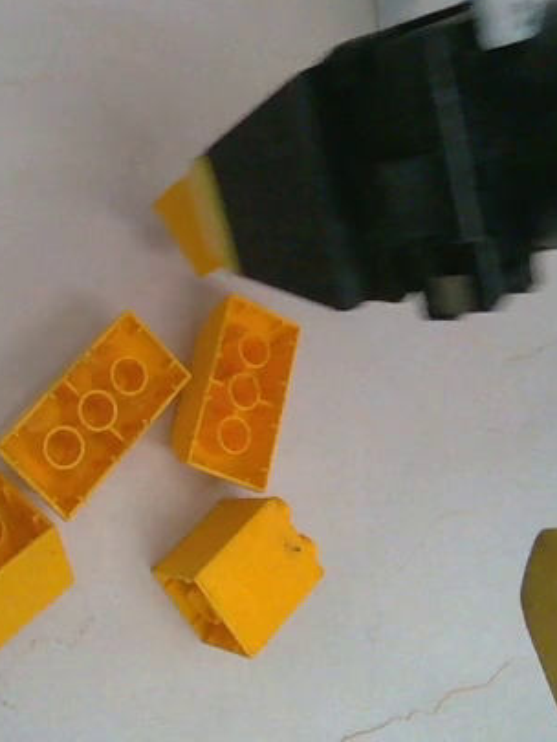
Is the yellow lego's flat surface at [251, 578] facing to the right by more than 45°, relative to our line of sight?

No.

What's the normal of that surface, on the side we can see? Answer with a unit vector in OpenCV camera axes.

x=0.56, y=-0.17, z=-0.81

